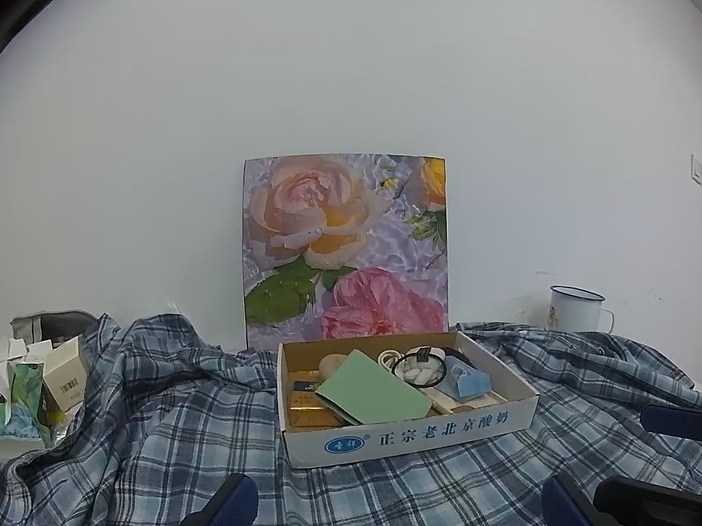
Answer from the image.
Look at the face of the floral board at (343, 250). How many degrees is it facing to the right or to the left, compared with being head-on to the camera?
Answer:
To the right by 4°
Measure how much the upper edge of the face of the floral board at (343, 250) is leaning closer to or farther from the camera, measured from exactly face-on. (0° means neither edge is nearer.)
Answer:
Farther from the camera by 7°
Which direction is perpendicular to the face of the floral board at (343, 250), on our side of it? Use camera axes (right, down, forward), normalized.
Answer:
x=0.09, y=-0.08, z=-0.99
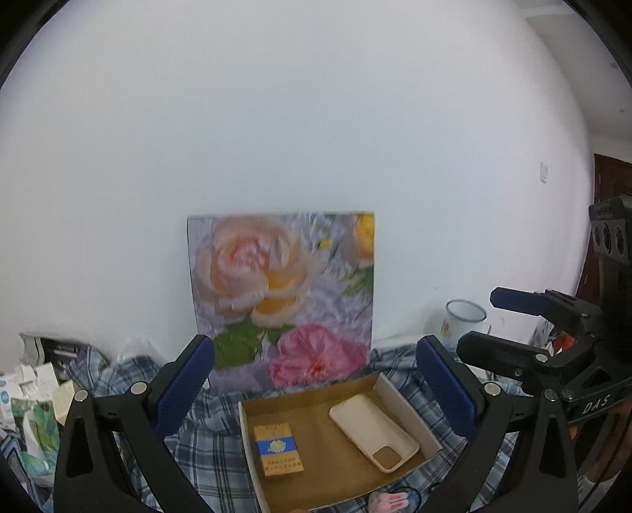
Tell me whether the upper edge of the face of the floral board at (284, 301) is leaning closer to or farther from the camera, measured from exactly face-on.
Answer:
Closer to the camera
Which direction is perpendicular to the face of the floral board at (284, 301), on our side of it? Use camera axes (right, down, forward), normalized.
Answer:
x=0.25, y=0.08, z=-0.97
